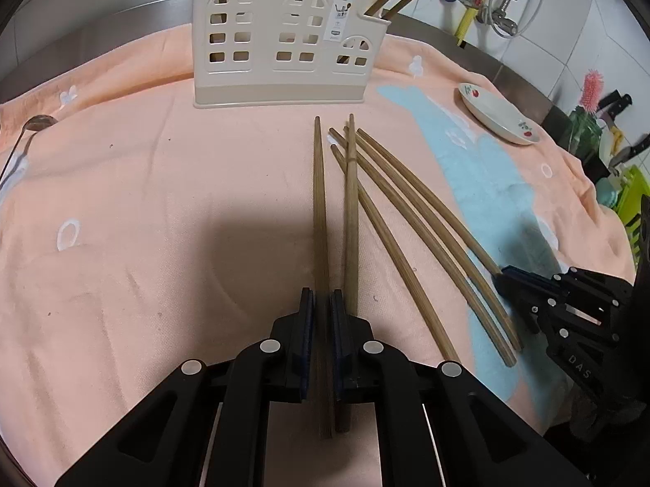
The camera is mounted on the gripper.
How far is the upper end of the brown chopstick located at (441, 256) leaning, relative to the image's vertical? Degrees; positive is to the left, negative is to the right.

37

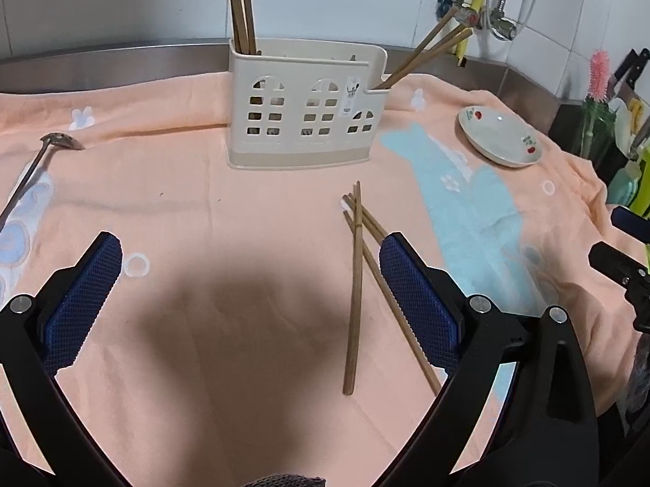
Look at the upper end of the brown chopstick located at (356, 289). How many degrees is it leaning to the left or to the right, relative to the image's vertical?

right by 3 deg

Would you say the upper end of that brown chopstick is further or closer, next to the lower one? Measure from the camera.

further

